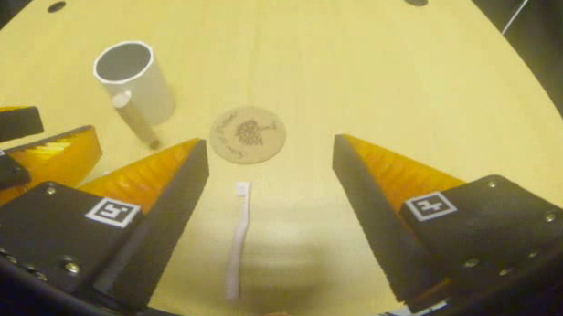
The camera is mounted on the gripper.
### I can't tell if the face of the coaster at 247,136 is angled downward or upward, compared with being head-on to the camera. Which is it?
up

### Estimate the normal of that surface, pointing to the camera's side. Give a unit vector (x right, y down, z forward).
[0.02, -0.36, -0.93]

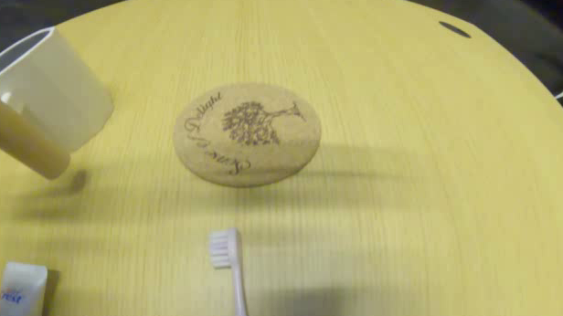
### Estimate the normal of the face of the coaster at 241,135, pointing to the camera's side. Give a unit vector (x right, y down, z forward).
[0.06, -0.53, -0.85]

